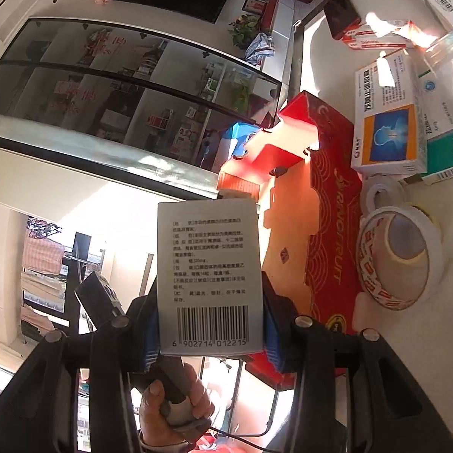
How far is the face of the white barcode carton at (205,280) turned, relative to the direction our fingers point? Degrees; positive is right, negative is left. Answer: -2
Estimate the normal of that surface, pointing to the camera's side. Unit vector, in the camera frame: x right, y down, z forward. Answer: [0.03, -0.21, -0.98]
